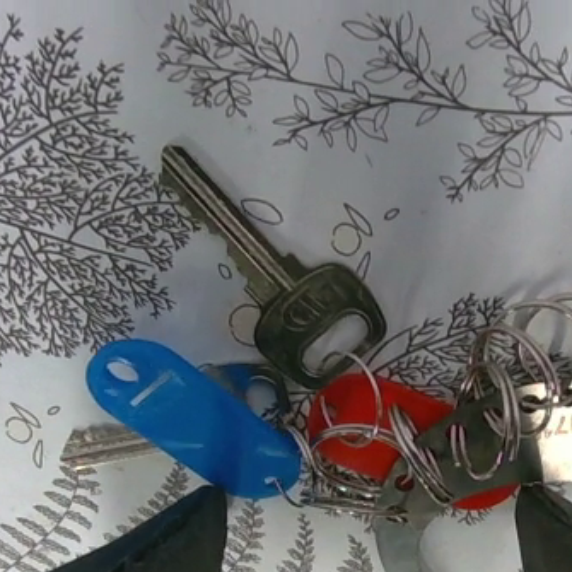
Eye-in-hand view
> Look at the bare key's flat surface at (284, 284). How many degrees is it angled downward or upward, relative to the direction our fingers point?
up by 28 degrees
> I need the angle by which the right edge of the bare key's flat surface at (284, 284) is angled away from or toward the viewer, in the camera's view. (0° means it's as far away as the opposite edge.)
toward by 5 degrees
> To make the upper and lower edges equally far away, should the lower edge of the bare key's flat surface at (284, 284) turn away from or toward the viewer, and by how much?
turn it toward the viewer by 10 degrees
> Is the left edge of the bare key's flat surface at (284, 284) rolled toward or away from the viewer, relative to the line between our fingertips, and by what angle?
toward by 3 degrees
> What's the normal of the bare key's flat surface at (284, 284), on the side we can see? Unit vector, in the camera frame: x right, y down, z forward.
[-0.08, 0.18, -0.98]
